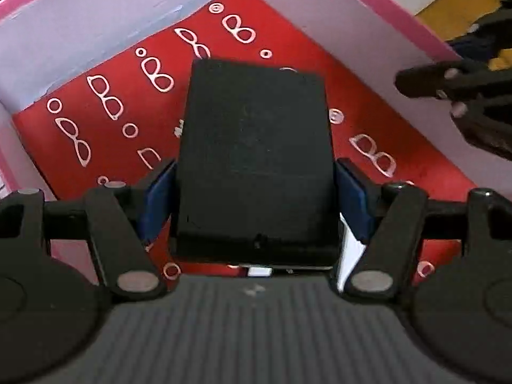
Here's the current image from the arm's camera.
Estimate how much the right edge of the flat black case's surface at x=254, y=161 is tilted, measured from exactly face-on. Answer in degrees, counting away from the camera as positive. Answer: 7
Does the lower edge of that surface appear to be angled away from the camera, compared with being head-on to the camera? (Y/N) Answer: N
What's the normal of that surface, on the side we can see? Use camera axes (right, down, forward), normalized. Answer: (0.11, -0.38, -0.92)
